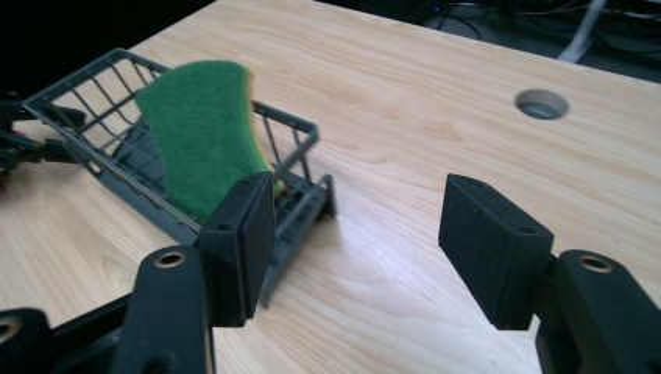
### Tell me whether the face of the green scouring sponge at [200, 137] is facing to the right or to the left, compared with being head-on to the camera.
Left

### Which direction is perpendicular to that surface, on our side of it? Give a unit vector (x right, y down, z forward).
(-0.19, 0.06, -0.98)

